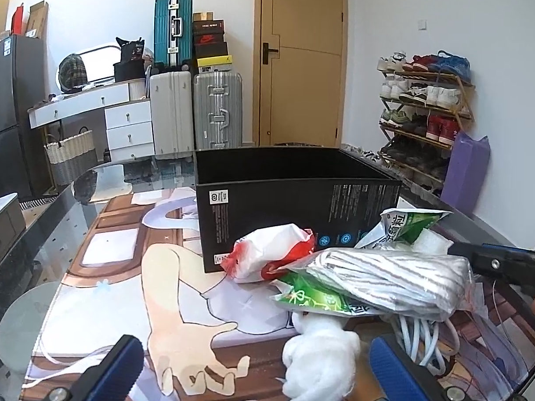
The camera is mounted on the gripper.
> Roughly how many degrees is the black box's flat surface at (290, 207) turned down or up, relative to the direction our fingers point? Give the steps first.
Normal (right, down, forward): [0.27, 0.37, -0.89]
Fingers: [-0.05, -0.05, 1.00]
Result: Down by 19 deg
